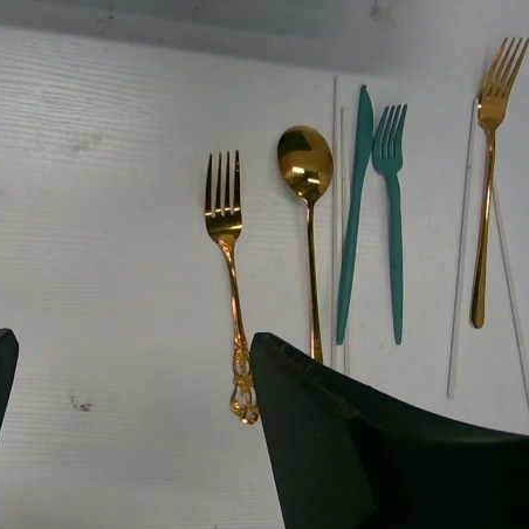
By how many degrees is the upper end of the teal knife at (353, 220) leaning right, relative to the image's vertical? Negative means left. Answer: 7
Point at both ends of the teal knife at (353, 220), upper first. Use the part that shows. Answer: (369, 85) and (338, 344)
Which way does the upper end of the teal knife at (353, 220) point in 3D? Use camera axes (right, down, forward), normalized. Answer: (0.10, -0.99, -0.02)
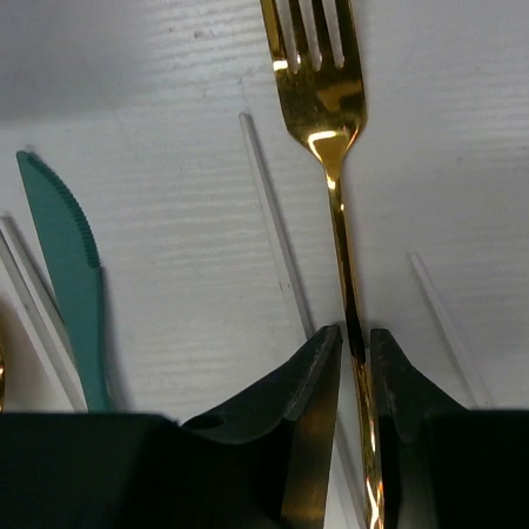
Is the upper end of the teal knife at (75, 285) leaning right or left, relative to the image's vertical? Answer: Left.
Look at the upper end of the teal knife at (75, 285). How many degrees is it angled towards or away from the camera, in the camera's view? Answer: Towards the camera by 15°.
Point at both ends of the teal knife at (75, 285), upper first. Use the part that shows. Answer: (43, 151) and (105, 411)
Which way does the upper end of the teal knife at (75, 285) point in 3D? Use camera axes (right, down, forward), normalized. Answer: (-0.09, -0.96, -0.25)
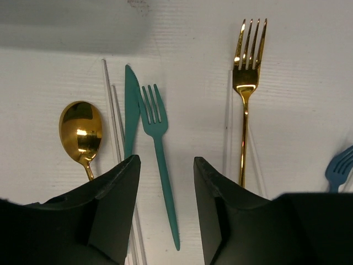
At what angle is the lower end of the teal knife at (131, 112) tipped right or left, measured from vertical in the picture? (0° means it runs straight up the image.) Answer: Left by 2°.
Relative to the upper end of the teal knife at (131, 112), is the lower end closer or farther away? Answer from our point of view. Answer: Farther away.
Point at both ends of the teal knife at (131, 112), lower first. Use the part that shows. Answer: (129, 158) and (133, 65)
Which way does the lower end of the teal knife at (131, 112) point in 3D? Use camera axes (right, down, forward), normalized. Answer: (-0.09, 0.97, 0.23)
